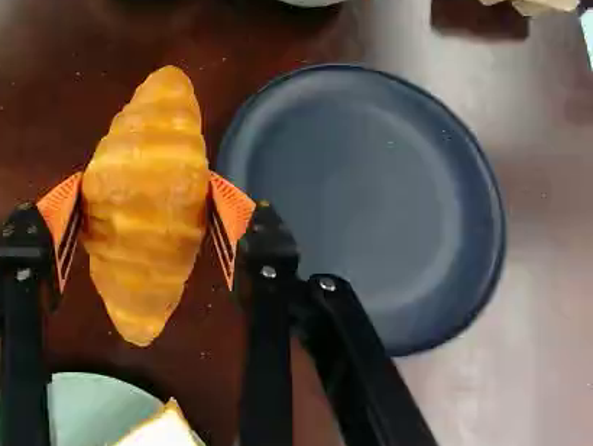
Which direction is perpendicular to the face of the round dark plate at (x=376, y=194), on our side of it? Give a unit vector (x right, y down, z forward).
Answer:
x=0.38, y=-0.06, z=-0.92
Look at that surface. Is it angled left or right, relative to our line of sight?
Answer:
Right.
